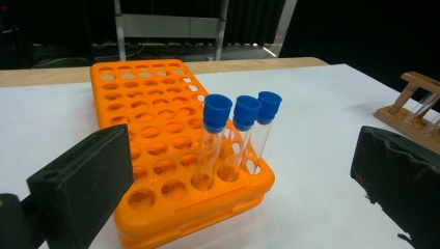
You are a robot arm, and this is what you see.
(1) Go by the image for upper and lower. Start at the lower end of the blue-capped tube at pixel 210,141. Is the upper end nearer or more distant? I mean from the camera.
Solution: Nearer.
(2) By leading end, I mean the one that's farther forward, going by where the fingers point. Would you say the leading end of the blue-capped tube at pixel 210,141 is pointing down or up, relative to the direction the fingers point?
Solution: Down.
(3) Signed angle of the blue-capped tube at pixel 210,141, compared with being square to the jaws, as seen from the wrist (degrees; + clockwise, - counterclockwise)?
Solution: 11
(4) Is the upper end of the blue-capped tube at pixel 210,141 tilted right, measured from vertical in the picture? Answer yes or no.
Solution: Yes.
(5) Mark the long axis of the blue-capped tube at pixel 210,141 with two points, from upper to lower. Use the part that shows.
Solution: 220,94 and 200,190
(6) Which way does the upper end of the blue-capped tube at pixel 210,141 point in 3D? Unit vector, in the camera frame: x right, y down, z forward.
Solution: x=0.17, y=-0.77, z=-0.61
